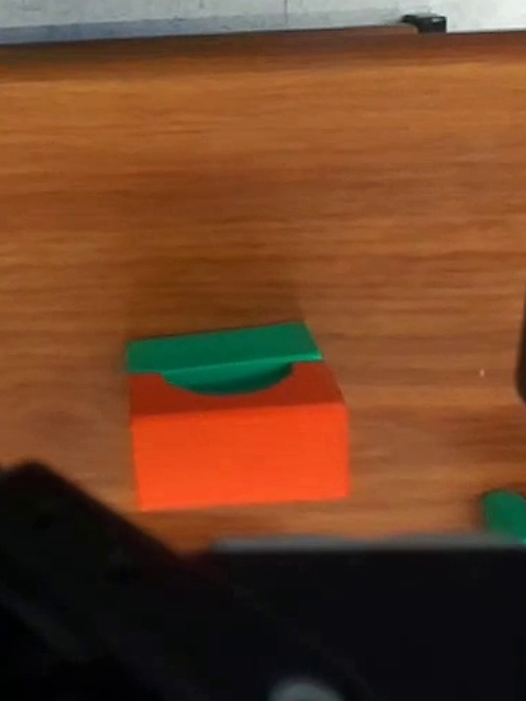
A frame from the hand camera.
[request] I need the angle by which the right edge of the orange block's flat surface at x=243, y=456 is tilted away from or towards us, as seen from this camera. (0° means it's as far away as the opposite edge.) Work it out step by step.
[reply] Normal (right, down, forward): x=0.11, y=0.45, z=-0.89
Result: Away by 6°.
